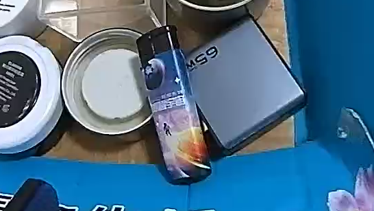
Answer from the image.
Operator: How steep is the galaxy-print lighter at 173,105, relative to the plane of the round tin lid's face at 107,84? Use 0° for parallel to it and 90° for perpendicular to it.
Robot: 8°
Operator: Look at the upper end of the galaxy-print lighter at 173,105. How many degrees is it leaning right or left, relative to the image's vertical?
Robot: 14° left
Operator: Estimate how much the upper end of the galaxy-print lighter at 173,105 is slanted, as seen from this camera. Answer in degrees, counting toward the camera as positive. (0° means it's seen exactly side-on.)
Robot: -4
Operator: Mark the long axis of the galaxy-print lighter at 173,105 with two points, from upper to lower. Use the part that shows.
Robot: 155,27 and 193,183
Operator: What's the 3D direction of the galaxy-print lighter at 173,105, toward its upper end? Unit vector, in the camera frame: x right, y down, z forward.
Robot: x=-0.24, y=-0.97, z=0.05
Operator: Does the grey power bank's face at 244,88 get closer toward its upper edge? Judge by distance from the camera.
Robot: No
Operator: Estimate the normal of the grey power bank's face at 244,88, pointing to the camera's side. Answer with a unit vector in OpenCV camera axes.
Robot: x=-0.14, y=-0.14, z=-0.98
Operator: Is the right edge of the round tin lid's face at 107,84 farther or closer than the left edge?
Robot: Closer
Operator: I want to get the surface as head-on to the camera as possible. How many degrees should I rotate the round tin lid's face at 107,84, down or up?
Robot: Turn it 14° down
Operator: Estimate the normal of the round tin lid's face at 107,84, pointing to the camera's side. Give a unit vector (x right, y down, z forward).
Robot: x=-0.08, y=-0.18, z=-0.98
